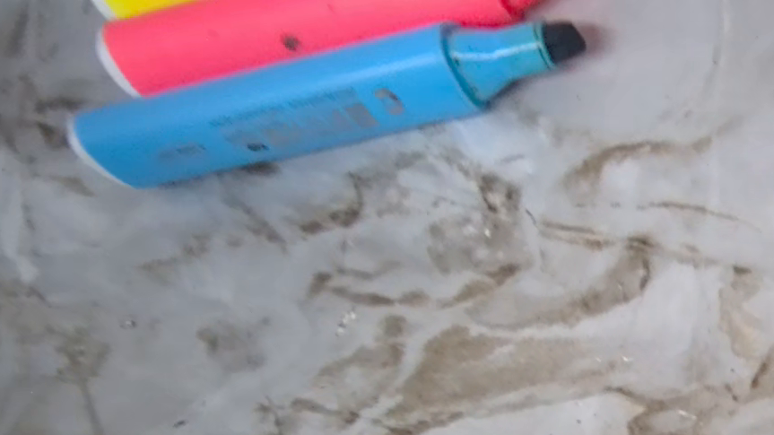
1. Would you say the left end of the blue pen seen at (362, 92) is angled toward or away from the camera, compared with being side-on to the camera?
away from the camera
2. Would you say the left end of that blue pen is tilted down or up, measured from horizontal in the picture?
down
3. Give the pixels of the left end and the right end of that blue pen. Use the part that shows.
(85, 163) and (583, 36)
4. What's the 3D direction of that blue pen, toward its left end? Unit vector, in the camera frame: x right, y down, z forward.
(-0.76, 0.25, 0.60)
